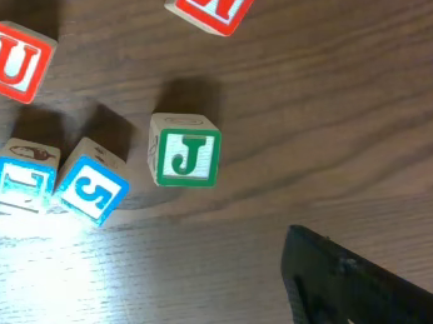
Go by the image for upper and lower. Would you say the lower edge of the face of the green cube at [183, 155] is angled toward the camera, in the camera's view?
Nope.
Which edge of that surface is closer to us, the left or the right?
Left.
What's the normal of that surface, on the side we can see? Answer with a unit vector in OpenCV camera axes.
[0.26, 0.35, -0.90]
